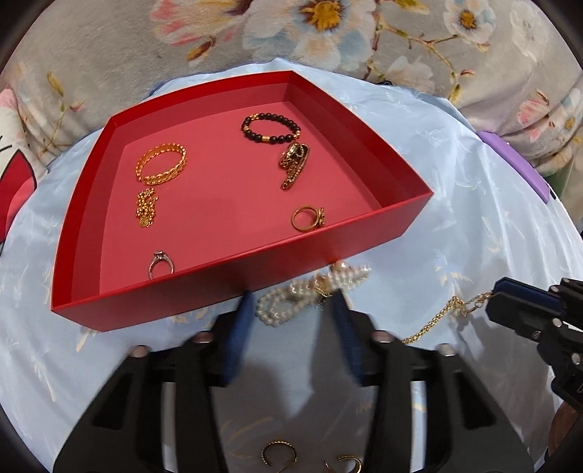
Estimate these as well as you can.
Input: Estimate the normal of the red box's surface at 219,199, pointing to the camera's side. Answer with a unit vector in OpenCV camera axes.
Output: x=0.06, y=-0.53, z=-0.85
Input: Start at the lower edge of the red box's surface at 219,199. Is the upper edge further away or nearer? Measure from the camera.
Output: Further away
